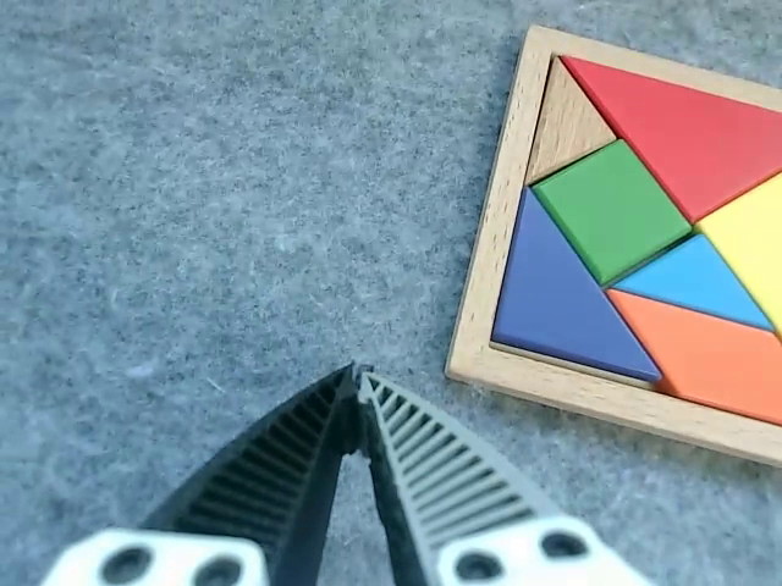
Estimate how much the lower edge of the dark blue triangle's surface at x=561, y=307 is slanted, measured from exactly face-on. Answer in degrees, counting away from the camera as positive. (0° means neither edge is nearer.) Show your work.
Normal (right, down, forward): [0.02, -0.28, -0.96]
Result: -16
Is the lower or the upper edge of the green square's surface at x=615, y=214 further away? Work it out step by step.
Normal (right, down, forward): [0.05, -0.31, -0.95]
Result: Upper
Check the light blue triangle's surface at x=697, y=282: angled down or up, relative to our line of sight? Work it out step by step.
Normal (right, down, forward): [0.08, -0.29, -0.95]
Result: Up
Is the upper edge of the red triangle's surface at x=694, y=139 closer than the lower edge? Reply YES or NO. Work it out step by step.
Normal (right, down, forward): [0.07, -0.31, -0.95]
Result: NO
